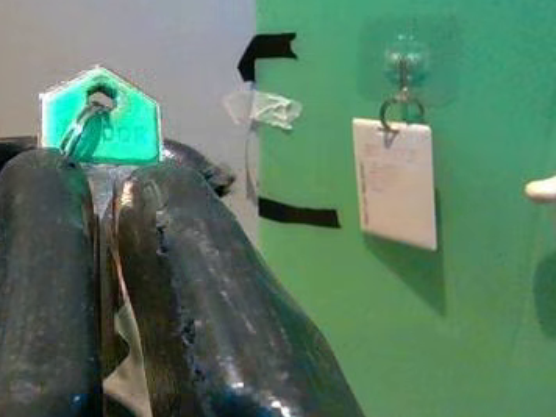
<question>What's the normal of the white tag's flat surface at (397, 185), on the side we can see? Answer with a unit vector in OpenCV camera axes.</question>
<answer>x=-0.57, y=0.40, z=-0.72</answer>
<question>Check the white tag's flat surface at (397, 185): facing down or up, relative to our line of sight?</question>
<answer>down</answer>
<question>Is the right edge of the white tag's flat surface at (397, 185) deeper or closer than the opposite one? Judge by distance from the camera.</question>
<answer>closer</answer>
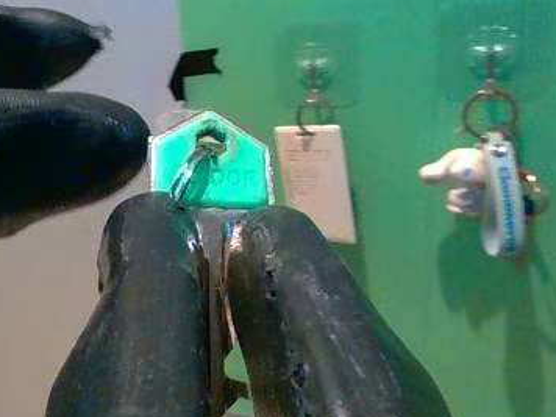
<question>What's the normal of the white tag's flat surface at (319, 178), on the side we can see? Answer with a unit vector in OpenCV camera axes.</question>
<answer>x=-0.45, y=0.36, z=-0.82</answer>
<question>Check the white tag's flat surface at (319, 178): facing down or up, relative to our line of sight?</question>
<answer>down</answer>
